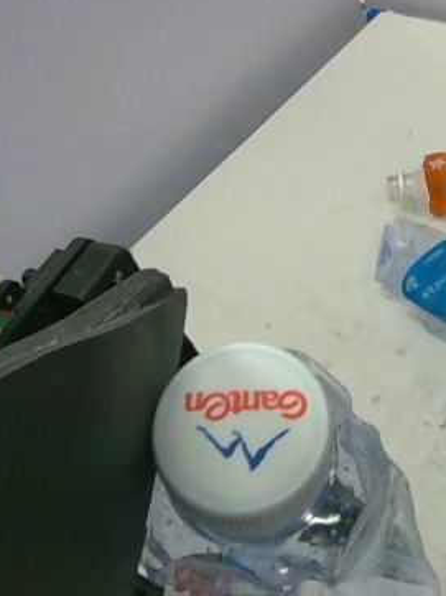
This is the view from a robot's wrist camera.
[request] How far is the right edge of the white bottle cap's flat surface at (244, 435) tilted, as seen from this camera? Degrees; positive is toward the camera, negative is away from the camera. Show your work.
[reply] Normal (right, down, forward): x=-0.12, y=-0.45, z=-0.88
Result: 6
